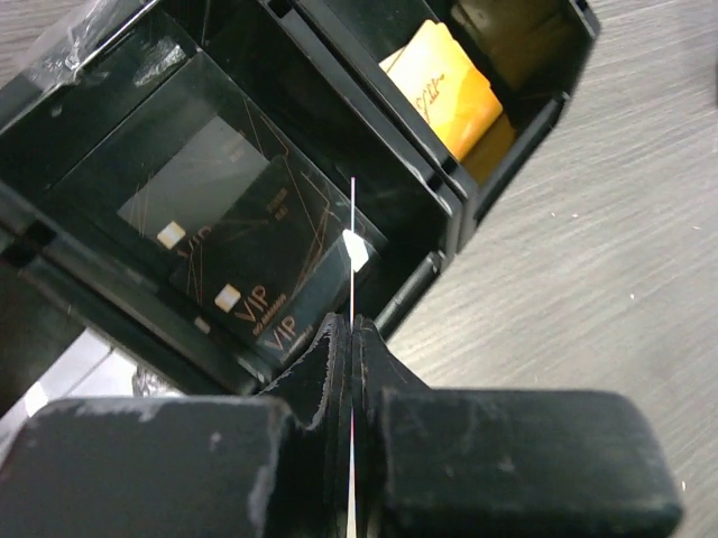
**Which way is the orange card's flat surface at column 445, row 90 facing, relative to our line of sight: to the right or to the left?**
to the right

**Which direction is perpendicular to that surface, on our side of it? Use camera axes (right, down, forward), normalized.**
[0.37, 0.04, -0.93]

